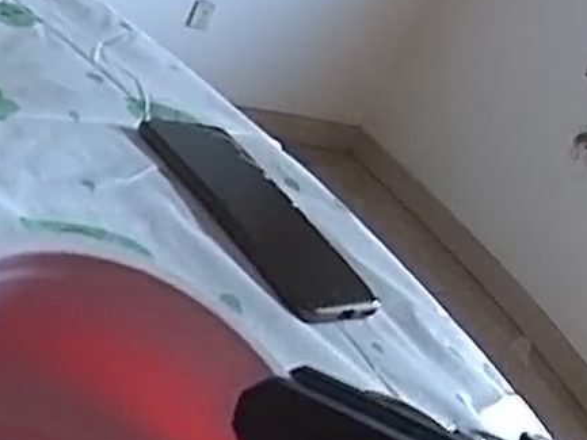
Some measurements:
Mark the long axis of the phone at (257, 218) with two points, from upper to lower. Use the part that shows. (149, 113) and (359, 329)
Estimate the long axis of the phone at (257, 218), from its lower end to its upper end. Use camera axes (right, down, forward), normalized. [-0.67, -0.64, 0.38]
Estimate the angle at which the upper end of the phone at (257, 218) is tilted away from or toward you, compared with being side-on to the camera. 25° away.
